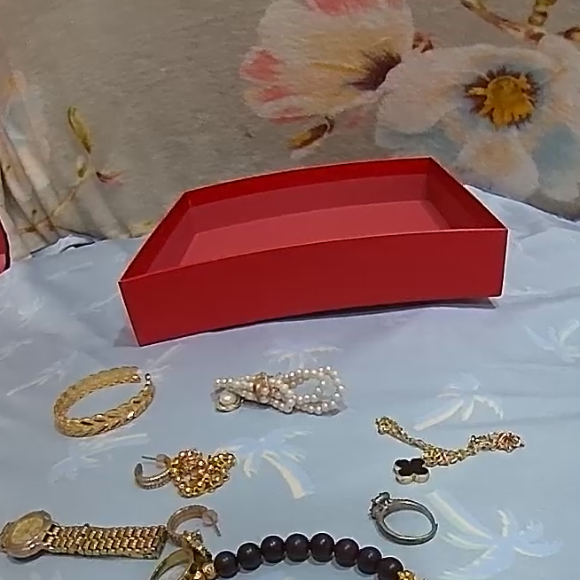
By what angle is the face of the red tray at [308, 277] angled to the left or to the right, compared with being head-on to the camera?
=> 2° to the left
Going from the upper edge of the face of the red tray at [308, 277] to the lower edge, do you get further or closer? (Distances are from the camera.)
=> further
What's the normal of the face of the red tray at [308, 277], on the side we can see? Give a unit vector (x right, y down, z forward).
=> [-0.06, 0.40, -0.92]
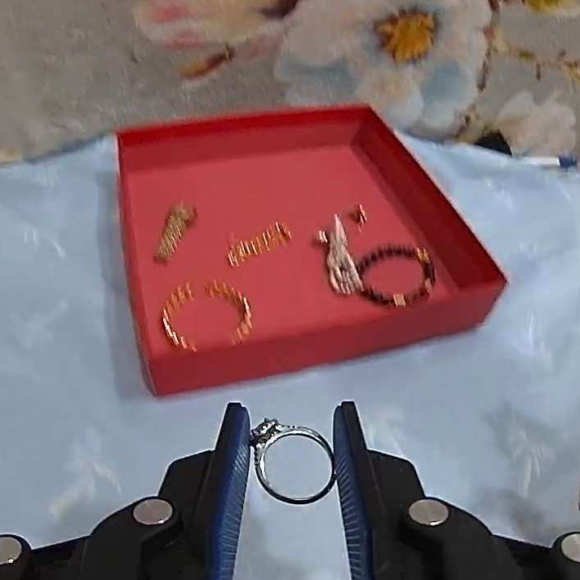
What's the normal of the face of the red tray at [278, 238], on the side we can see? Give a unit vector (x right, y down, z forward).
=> [0.09, -0.65, -0.76]
